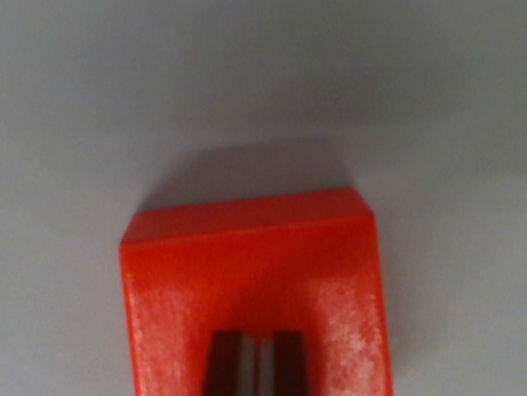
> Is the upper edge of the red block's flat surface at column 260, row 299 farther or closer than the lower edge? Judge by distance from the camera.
closer
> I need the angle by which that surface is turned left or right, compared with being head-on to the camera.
4° right
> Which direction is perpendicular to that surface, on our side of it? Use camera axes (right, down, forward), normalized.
(0.06, 0.21, -0.98)
